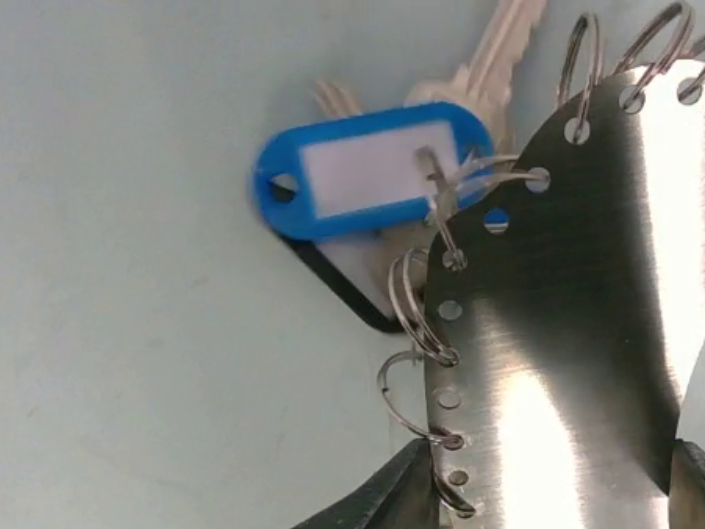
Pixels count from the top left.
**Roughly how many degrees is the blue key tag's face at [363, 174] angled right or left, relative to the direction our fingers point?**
12 degrees right.

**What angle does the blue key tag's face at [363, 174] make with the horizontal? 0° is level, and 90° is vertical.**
3 degrees.

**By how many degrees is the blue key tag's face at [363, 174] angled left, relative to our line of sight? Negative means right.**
6

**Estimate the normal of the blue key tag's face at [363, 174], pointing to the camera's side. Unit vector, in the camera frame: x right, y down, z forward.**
(-0.11, 0.18, -0.98)

